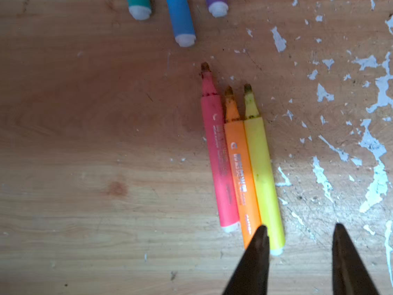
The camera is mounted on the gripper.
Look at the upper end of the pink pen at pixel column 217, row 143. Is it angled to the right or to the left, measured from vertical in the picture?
Left.
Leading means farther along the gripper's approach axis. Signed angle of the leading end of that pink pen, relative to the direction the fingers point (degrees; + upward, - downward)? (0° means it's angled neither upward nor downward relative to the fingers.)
60
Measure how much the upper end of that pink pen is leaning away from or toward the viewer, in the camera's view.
Toward by 3 degrees.
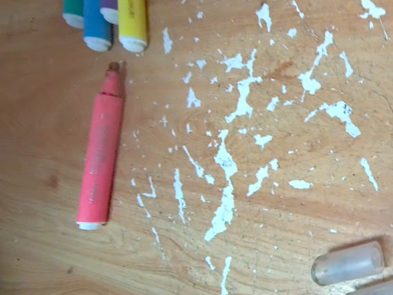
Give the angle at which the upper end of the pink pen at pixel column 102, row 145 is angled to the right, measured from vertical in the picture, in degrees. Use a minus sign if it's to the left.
8
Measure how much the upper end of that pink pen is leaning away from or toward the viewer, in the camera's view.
0 degrees.
